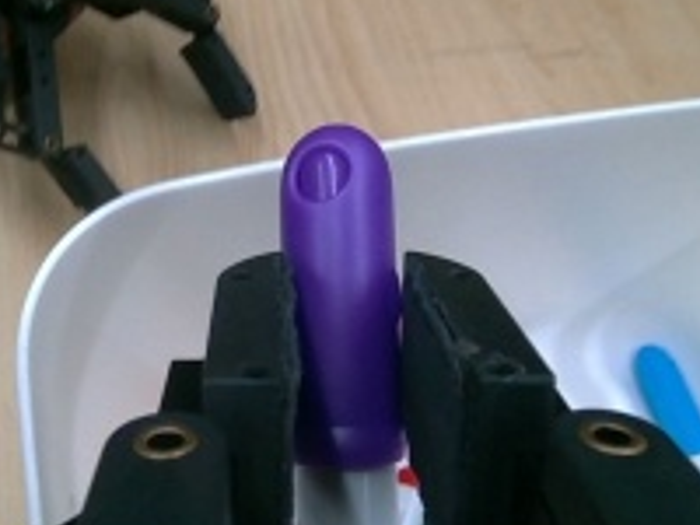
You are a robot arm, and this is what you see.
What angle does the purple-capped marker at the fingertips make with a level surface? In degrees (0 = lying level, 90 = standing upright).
17 deg.
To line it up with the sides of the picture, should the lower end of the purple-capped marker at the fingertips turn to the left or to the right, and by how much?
Turn it to the left by 3 deg.
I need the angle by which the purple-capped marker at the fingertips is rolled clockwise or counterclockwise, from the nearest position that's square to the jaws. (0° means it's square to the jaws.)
Counterclockwise by 3 deg.
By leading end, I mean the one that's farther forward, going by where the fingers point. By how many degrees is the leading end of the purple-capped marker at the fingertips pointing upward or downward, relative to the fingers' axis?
Upward by 60 deg.
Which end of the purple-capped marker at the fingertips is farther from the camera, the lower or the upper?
The upper end.
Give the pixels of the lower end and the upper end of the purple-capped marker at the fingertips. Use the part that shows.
(352,468) and (333,124)
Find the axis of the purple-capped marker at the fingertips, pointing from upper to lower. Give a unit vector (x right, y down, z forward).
[0.06, 0.98, -0.21]
